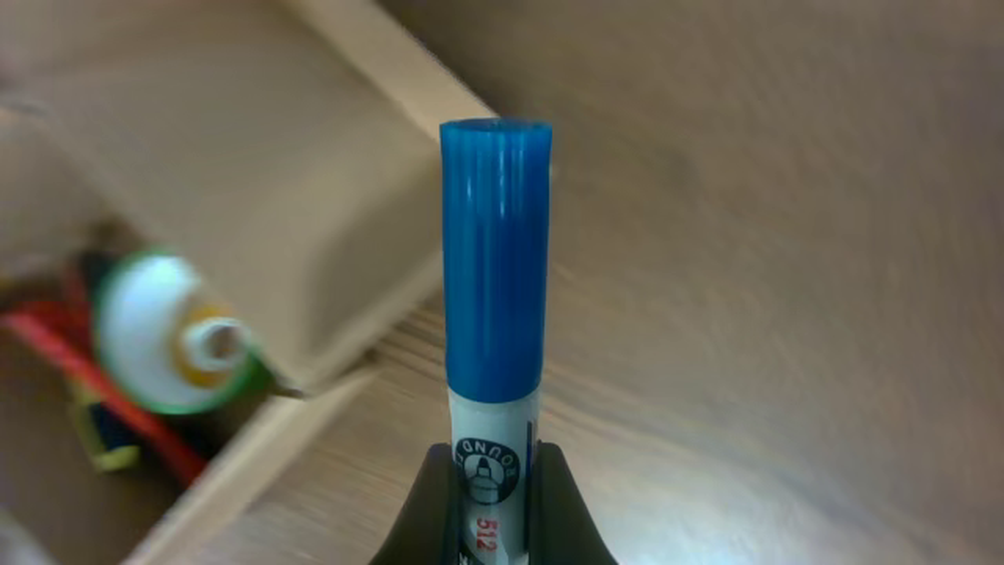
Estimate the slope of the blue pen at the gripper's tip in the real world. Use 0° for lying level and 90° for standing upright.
17°.
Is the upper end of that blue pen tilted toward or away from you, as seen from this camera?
Toward me.
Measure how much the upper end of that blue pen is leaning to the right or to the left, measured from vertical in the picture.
1° to the right.
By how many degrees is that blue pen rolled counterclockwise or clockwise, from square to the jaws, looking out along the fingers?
1° clockwise.
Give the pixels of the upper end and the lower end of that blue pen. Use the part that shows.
(498, 119) and (490, 564)
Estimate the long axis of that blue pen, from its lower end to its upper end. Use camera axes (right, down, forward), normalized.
x=0.02, y=-0.96, z=-0.27
